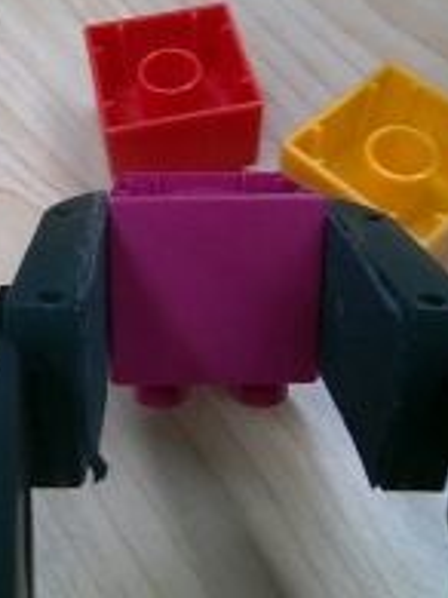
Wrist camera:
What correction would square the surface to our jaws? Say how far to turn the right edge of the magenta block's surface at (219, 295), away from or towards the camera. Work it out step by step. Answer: Normal (right, down, forward): [0.07, 0.27, -0.96]
Line between the fingertips: [0.99, 0.00, 0.11]
Result: turn it away from the camera by 2 deg
